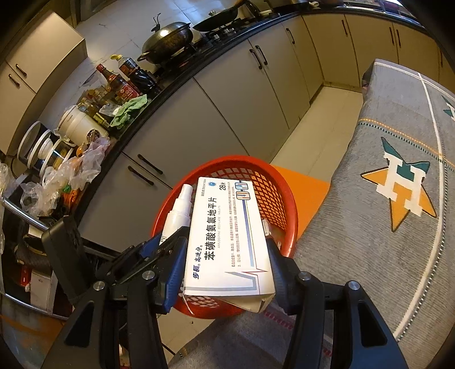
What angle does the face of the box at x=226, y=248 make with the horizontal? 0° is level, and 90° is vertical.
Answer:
37°
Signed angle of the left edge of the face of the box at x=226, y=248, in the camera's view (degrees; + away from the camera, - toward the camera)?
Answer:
-5
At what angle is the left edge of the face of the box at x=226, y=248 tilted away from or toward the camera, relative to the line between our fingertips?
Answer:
toward the camera by 3°
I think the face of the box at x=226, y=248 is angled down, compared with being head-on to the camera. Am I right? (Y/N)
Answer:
N
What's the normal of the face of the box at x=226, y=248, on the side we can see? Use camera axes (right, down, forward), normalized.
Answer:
(0.07, -0.81, -0.58)
